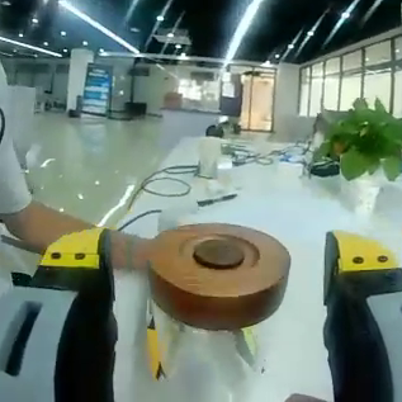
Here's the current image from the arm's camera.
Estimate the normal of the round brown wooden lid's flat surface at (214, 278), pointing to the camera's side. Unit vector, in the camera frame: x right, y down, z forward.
x=0.02, y=-0.89, z=-0.45
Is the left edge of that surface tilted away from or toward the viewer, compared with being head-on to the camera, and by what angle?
3 degrees toward.
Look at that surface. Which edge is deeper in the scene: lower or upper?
Upper.
